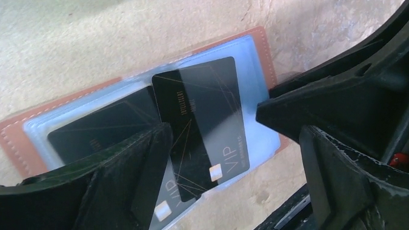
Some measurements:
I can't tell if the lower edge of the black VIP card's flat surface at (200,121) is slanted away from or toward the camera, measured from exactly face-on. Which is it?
away

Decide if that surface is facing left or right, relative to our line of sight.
right

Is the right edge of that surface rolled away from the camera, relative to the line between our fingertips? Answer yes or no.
yes

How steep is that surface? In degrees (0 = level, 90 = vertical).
8 deg

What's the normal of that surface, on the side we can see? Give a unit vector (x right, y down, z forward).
(0.50, 0.18, -0.85)

